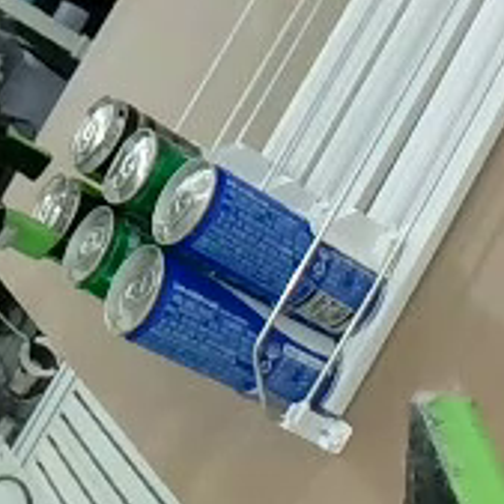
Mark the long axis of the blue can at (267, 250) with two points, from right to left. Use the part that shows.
(369, 312) and (165, 188)
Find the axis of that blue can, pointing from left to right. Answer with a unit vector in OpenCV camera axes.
(0.76, 0.46, 0.47)
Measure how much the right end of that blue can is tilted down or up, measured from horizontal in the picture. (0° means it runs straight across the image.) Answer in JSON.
{"direction": "down", "degrees": 31}
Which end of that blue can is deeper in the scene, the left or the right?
The right end.
